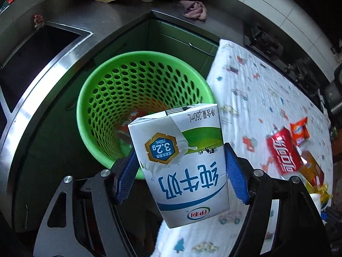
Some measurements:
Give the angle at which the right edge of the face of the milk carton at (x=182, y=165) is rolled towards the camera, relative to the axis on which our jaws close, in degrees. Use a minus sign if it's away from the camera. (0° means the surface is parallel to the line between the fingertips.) -8
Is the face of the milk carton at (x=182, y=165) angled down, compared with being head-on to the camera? Yes.
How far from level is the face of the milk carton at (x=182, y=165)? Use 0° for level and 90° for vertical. 30°.
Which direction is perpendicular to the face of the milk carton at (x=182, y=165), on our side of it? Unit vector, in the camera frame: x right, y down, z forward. x=0.07, y=0.13, z=-0.99
